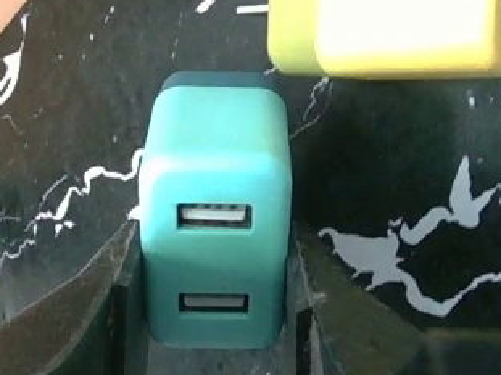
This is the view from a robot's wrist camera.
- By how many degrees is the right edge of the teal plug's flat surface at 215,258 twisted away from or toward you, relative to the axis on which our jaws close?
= 0°.
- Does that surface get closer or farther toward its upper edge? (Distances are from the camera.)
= Closer.
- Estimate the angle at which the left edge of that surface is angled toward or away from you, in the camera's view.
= 3° away from me.
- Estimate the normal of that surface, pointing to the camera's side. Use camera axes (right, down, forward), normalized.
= (0.01, 0.37, -0.93)
